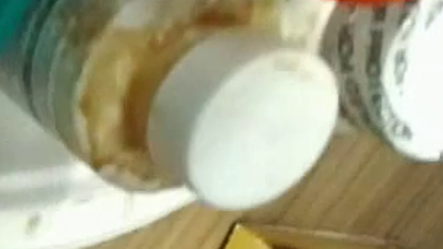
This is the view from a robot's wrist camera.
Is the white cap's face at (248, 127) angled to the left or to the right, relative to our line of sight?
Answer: To the right
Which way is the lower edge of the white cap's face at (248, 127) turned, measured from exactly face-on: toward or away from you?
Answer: Away from me
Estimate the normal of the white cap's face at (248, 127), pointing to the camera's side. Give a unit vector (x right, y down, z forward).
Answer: (0.54, 0.38, -0.75)
